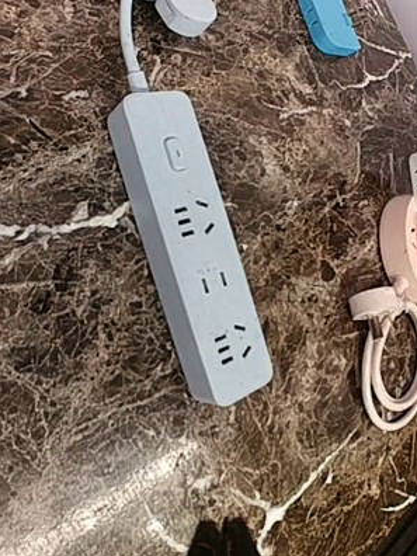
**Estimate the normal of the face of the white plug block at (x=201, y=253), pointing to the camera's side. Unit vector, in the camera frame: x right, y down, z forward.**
(0.56, -0.12, -0.82)

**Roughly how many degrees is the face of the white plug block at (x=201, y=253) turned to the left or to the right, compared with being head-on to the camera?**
34° right.

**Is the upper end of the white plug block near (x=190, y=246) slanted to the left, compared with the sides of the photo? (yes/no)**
Yes.

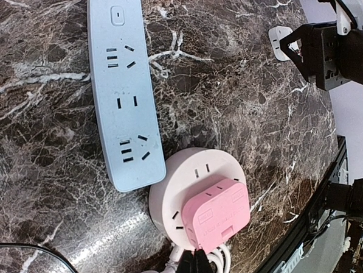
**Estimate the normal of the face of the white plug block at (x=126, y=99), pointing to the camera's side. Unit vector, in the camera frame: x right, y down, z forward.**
(0.52, 0.00, -0.86)

